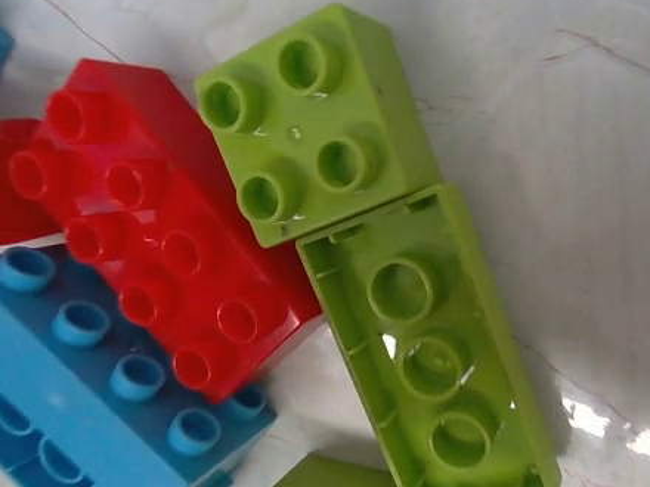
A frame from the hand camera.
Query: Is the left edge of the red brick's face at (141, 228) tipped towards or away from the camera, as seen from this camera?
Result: Away from the camera
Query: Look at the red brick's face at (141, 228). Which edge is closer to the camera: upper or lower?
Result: The upper edge
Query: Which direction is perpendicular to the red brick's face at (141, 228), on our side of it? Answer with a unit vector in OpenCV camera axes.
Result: [-0.46, 0.16, -0.88]
